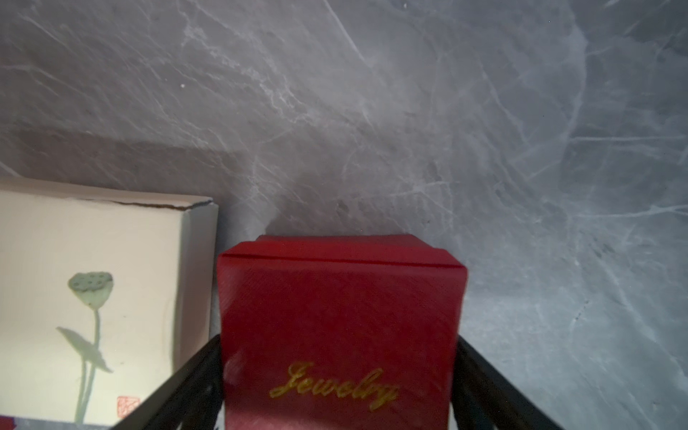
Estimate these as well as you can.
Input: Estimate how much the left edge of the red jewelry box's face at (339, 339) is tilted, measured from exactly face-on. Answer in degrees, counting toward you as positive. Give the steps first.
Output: Normal (right, down, forward): (0.00, 0.10, -0.99)
Result: -1
